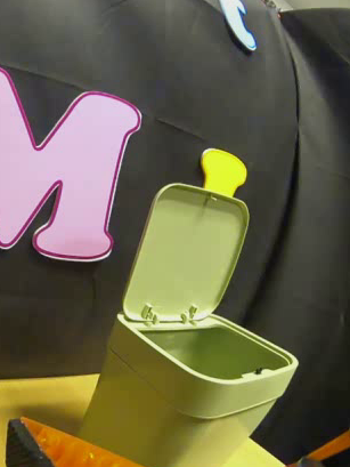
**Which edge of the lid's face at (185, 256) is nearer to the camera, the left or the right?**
The left edge

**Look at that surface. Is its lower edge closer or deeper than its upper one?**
Deeper

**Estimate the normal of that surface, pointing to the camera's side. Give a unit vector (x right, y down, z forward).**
[0.64, 0.22, -0.74]

